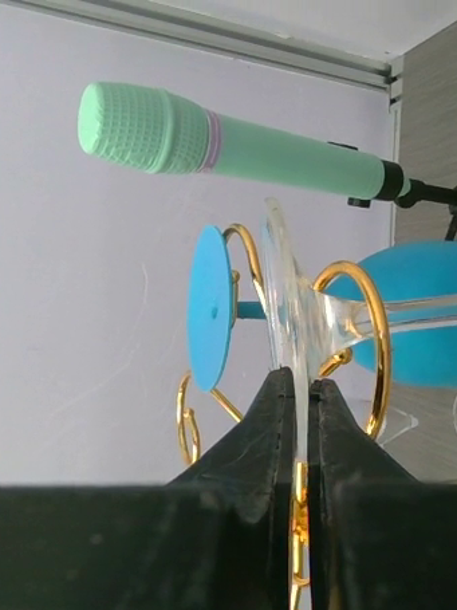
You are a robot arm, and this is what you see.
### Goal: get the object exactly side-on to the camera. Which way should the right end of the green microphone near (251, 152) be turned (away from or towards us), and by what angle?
turn it towards us by 36°

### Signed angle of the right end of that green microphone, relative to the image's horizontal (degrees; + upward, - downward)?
-13

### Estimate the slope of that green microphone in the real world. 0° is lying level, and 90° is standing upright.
75°

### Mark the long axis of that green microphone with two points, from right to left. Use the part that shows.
(409, 188) and (78, 113)

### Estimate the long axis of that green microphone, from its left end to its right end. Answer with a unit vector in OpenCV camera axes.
(0.84, 0.02, 0.54)

